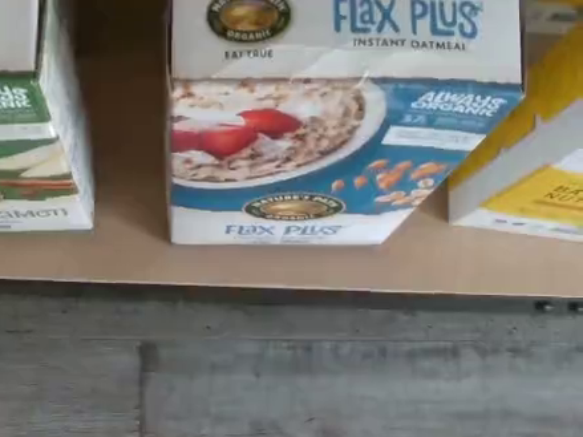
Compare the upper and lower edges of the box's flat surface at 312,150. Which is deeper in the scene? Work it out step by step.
Normal (right, down, forward): (0.03, 0.94, -0.34)
Result: lower
